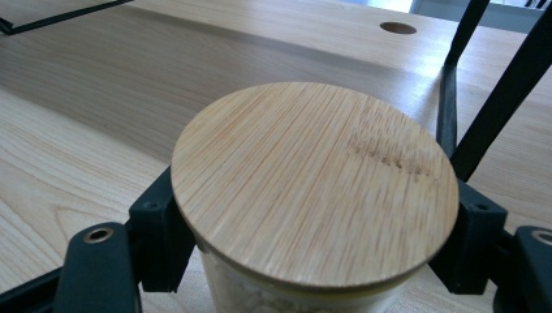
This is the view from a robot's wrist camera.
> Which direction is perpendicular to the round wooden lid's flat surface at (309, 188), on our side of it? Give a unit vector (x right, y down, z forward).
[0.04, -0.71, -0.70]
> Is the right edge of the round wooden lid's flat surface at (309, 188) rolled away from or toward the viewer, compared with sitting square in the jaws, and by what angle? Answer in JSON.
{"direction": "away", "degrees": 1}
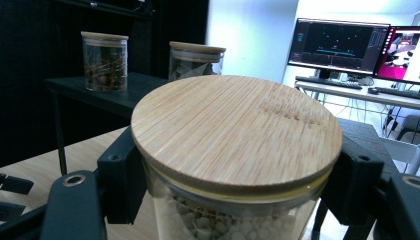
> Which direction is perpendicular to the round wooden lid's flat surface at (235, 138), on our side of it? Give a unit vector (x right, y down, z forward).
[0.04, -0.85, -0.53]
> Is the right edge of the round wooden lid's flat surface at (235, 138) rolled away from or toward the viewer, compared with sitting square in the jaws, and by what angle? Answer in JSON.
{"direction": "away", "degrees": 1}
